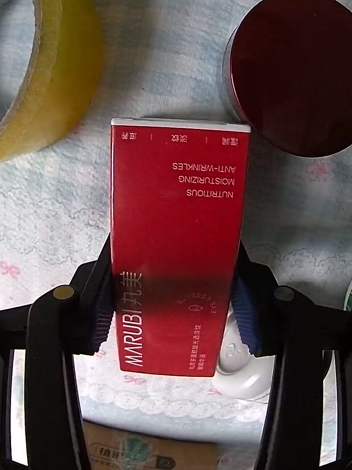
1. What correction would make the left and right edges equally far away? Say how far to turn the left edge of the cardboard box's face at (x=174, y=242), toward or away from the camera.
turn it toward the camera by 2°
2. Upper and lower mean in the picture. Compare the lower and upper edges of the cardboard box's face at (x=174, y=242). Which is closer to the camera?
the upper edge
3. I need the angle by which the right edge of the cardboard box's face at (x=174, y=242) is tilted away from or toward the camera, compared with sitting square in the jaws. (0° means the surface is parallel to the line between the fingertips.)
toward the camera by 2°
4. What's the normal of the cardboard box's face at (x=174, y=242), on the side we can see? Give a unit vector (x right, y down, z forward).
x=-0.02, y=0.37, z=-0.93
